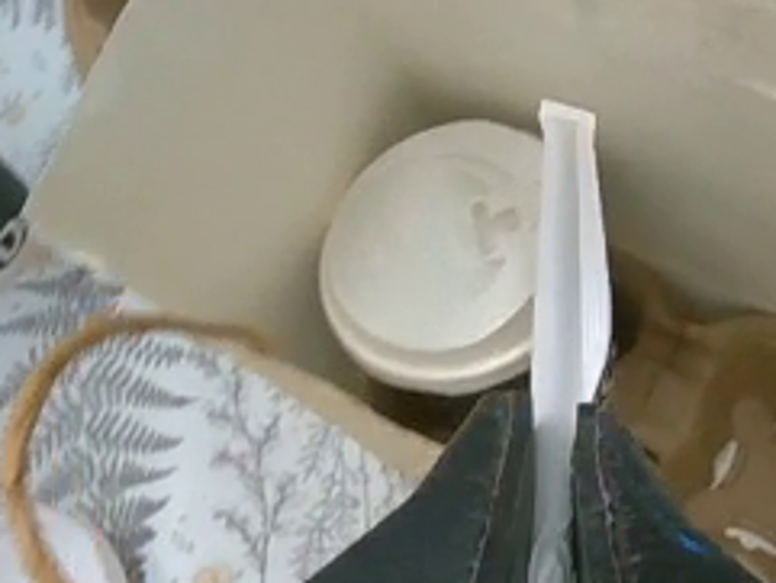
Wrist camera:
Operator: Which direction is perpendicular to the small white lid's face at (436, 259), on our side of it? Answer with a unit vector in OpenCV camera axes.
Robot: x=-0.33, y=-0.35, z=-0.88
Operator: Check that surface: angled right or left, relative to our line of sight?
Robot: left
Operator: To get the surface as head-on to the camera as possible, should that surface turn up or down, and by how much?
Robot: turn it 23° down
